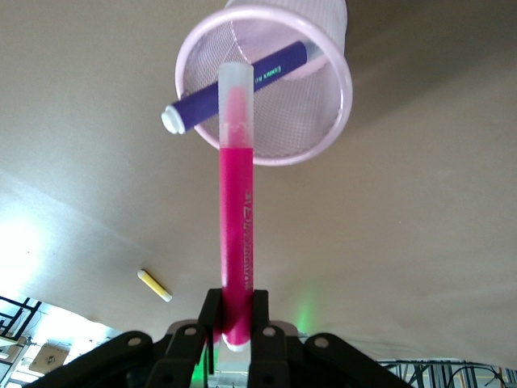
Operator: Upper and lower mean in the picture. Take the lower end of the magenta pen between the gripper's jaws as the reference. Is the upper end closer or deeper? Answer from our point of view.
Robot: closer
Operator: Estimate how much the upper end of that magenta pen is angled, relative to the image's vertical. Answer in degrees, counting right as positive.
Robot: 0
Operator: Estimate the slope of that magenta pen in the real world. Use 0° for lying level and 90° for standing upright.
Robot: 40 degrees
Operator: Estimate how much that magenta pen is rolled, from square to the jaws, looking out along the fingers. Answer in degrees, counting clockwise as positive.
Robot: 1
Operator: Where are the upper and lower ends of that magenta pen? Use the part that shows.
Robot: column 235, row 62 and column 237, row 350
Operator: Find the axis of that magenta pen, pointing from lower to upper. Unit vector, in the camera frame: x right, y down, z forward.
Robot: (0.01, -0.98, -0.18)
